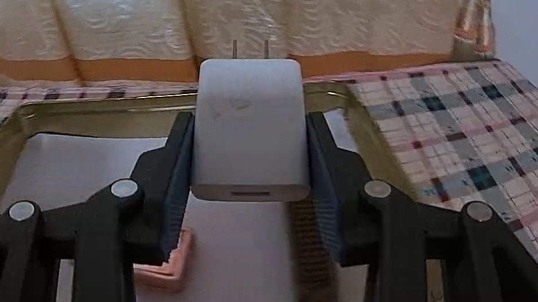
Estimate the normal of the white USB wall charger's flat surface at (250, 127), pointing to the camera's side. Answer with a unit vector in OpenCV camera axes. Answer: (0.03, -0.39, -0.92)
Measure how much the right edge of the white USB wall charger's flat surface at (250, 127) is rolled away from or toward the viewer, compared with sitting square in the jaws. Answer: Toward by 1 deg.
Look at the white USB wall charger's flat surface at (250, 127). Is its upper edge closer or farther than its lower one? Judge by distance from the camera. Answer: Farther.
